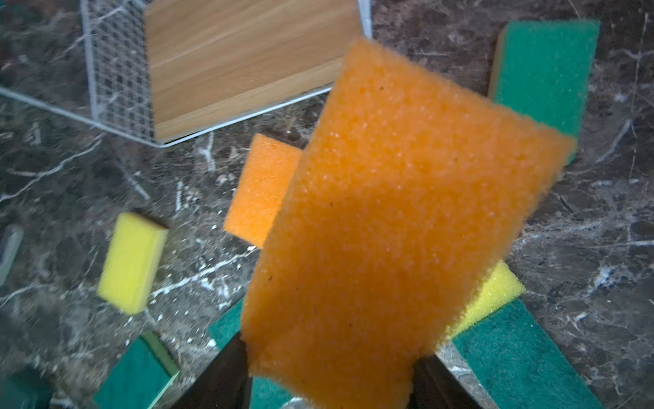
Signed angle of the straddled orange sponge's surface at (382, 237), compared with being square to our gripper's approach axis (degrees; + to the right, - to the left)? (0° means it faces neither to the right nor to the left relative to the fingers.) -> -10
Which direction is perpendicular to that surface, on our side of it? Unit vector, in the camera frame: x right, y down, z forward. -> [-0.15, 0.07, -0.99]
